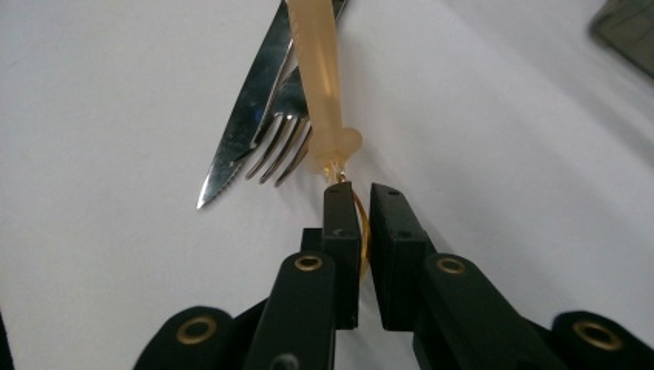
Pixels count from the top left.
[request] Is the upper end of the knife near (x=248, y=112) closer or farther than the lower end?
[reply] Farther.
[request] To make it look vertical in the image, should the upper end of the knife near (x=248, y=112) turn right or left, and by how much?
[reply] Turn it 23° left.
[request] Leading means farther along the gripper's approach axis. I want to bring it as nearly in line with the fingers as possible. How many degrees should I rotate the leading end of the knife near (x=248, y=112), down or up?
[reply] Turn it 55° down.
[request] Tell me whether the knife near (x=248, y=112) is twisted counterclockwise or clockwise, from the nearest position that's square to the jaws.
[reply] Clockwise.
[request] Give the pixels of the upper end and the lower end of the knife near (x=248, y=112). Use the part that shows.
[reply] (x=293, y=5) and (x=207, y=212)
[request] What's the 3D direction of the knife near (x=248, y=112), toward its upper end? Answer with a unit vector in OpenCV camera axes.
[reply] x=0.29, y=-0.92, z=0.28
